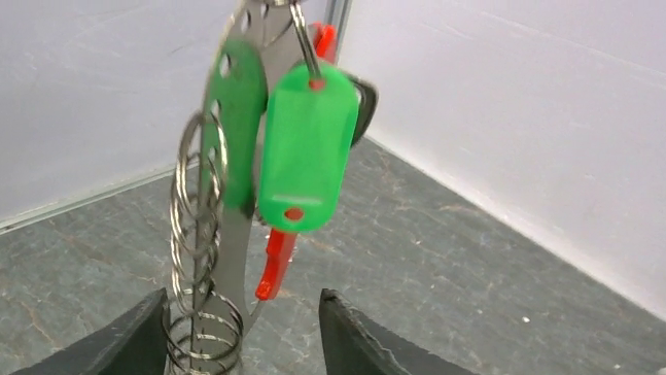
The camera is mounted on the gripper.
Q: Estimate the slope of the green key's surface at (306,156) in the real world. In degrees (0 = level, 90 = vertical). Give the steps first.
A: Normal (right, down, forward): (0.03, 0.45, -0.89)
Up: (0.21, -0.80, -0.56)
Result: 82°
